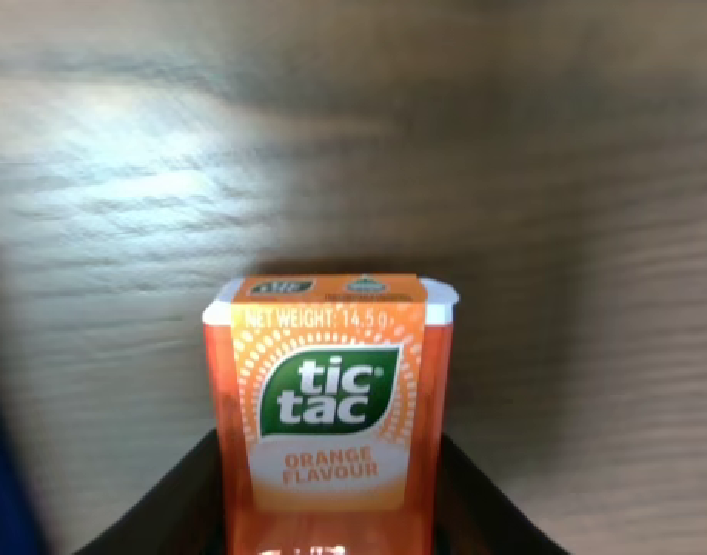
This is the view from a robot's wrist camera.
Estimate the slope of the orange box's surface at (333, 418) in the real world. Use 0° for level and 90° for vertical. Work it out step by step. Normal (right, down, forward): (0.09, 0.21, -0.97)
Up: (0.12, 0.25, -0.96)
Result: 3 degrees
